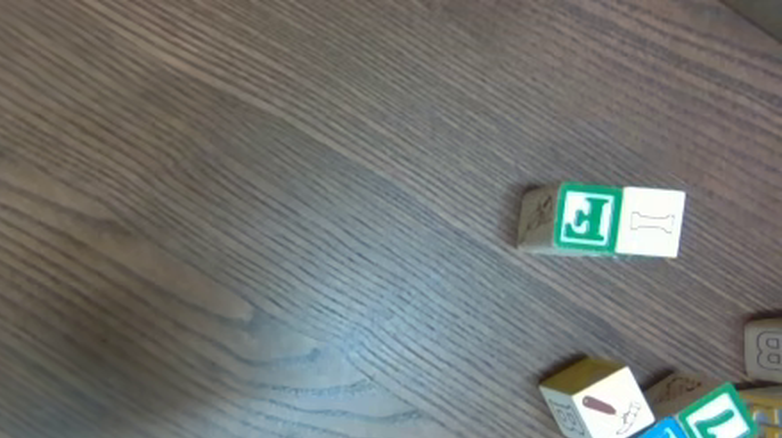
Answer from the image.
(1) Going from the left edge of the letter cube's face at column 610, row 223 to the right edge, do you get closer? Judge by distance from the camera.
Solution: no
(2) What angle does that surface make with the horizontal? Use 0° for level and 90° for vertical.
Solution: 0 degrees
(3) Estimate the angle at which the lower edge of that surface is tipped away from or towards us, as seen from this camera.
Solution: towards by 6 degrees
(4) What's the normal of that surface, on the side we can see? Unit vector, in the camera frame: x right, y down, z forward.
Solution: (0.30, -0.12, -0.95)
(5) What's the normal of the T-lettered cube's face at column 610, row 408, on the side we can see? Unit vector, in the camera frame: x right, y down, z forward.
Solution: (0.29, -0.14, -0.95)
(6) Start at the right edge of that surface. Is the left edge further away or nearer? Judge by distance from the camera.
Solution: nearer
